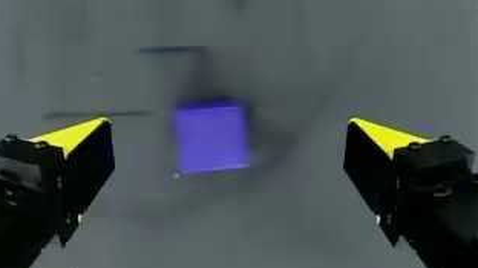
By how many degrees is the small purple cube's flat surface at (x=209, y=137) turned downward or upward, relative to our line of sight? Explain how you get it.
Normal (right, down, forward): [0.22, 0.20, -0.96]
Result: 12 degrees down.
